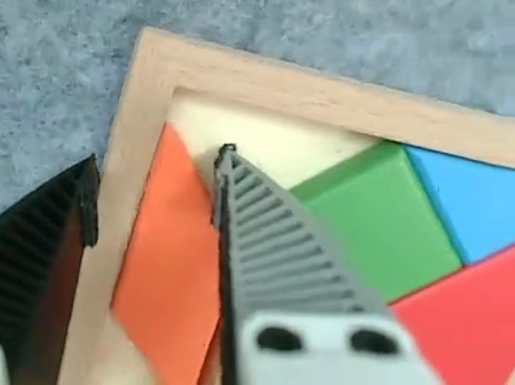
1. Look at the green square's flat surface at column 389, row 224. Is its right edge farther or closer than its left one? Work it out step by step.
Normal (right, down, forward): x=0.21, y=0.42, z=-0.88
Result: Farther.
